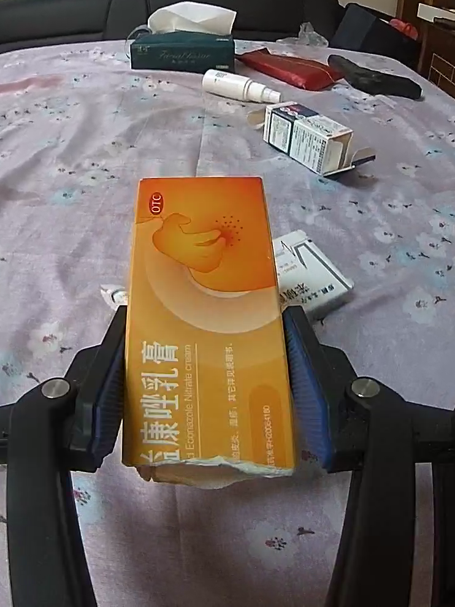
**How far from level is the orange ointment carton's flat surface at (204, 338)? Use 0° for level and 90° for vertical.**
14 degrees

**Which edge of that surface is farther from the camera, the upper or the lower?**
The upper edge

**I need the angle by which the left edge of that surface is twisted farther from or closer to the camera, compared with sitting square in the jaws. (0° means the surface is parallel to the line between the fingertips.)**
Closer to the camera by 1 degree

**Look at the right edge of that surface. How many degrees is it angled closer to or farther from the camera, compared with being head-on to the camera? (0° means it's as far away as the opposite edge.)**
Farther from the camera by 1 degree

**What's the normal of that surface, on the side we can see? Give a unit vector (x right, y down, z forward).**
[0.07, -0.43, -0.90]

